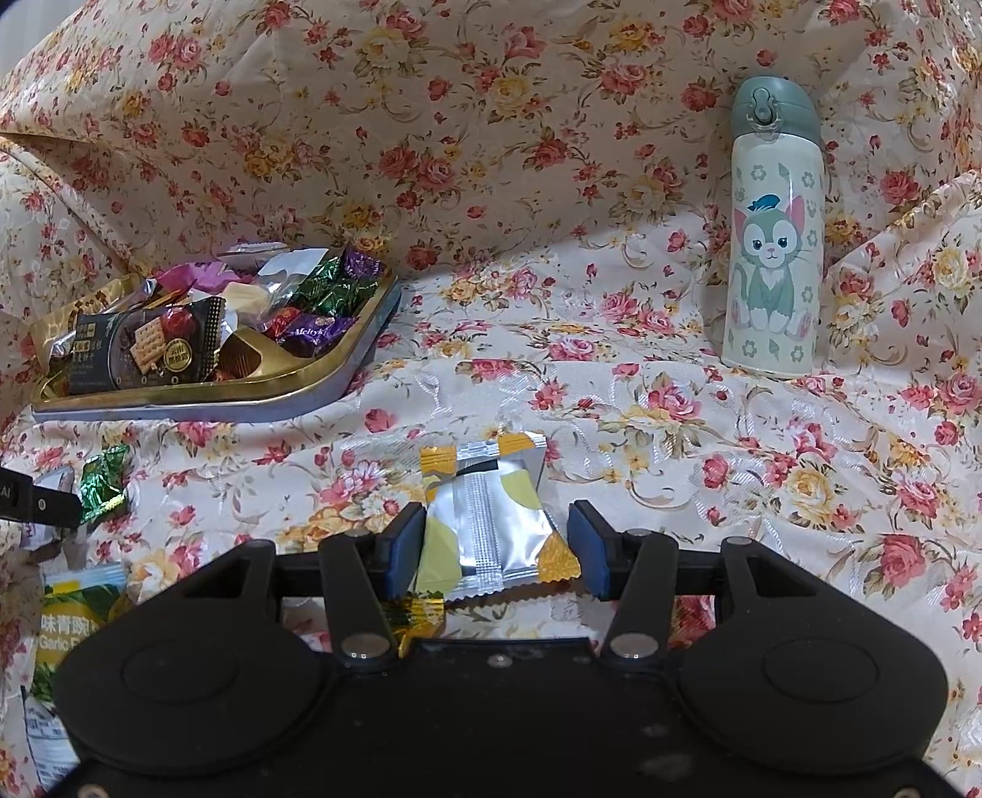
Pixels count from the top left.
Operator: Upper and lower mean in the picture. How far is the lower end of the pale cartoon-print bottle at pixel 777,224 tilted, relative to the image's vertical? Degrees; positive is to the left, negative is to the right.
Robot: 2
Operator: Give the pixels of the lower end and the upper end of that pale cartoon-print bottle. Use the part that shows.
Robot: 763,373 and 771,77
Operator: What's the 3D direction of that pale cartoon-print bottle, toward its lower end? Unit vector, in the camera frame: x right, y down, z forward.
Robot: (-0.03, 0.96, 0.29)
